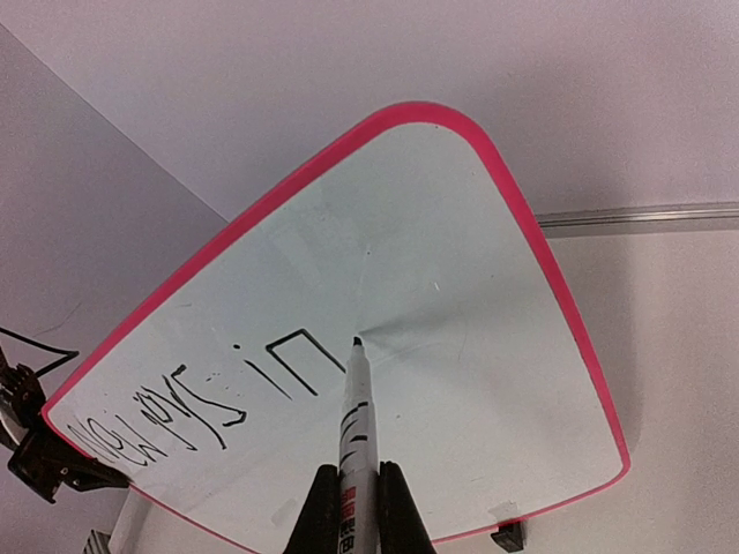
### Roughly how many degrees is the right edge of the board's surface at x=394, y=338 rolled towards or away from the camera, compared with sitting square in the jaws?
towards by 5°

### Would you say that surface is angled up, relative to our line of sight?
nope

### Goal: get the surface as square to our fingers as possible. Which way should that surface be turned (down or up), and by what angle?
turn it up by 7°

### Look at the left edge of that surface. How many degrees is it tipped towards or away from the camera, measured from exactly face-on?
away by 1°

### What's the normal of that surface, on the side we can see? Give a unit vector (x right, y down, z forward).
(-0.06, 0.54, -0.84)

